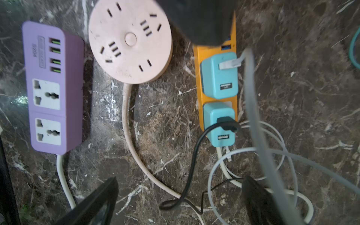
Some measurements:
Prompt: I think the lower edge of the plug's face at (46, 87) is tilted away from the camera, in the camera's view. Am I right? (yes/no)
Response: yes

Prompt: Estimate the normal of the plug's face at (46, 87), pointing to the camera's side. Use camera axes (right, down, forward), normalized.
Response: [0.03, 0.24, -0.97]

